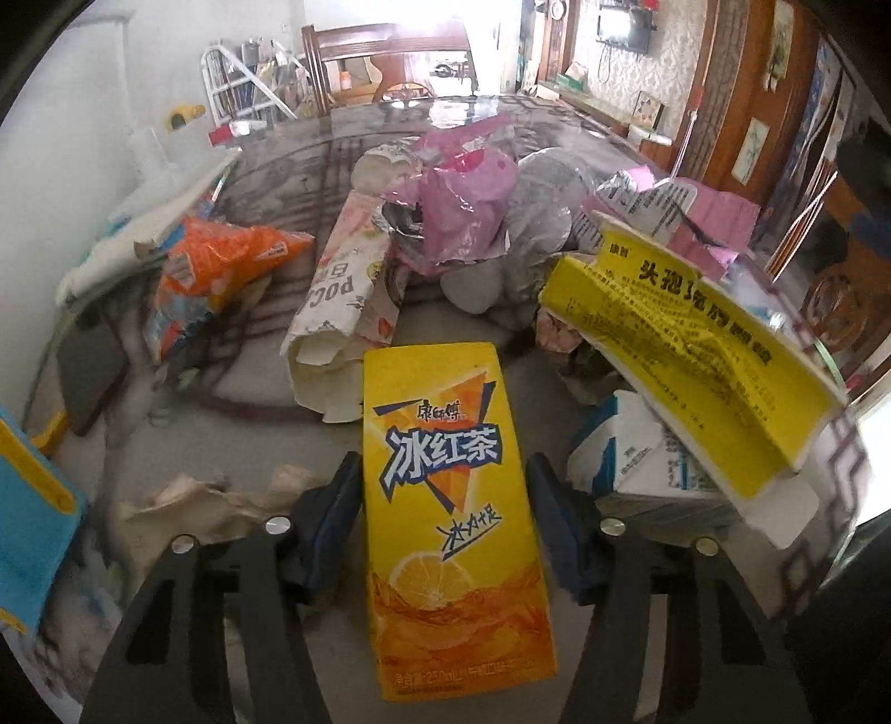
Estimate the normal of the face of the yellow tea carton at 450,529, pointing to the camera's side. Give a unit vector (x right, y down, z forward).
[0.02, -0.59, -0.81]
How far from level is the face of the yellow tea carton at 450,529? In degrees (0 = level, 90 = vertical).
2 degrees
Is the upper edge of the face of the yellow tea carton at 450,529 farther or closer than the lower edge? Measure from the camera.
farther
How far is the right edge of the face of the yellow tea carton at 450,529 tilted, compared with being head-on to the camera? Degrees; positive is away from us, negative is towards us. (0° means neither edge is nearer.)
2
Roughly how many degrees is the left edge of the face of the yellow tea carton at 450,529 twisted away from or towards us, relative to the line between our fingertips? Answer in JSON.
{"direction": "none", "degrees": 0}
